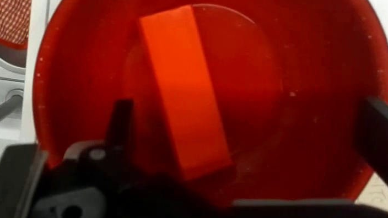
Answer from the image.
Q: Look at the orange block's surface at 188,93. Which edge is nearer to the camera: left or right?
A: Left.
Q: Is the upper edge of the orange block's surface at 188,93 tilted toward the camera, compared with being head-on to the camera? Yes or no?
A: Yes.
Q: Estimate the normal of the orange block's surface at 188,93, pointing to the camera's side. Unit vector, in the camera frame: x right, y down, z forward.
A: (0.15, 0.20, -0.97)
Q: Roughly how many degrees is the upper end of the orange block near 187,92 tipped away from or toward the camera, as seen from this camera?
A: 12° toward.
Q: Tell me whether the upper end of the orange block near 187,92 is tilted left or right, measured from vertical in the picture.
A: Left.
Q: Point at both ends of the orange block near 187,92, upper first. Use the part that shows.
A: 166,10 and 208,175
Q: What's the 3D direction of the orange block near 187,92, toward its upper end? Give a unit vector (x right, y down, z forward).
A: (-0.24, -0.94, -0.24)
